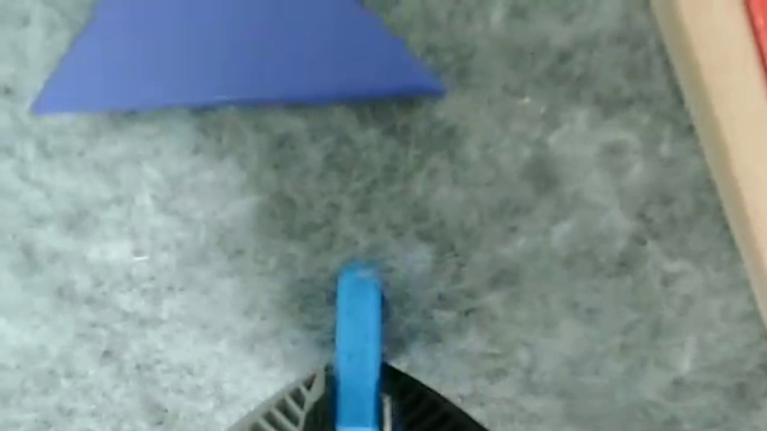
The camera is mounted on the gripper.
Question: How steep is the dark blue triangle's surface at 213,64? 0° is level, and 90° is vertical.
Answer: 4°

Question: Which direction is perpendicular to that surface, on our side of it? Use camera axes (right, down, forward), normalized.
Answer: (0.00, 0.23, -0.97)

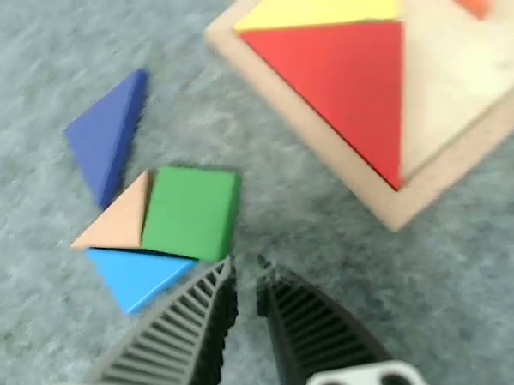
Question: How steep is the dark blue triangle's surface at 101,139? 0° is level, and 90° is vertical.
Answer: 7°

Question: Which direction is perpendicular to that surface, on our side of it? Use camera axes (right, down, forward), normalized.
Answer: (-0.36, -0.14, -0.92)

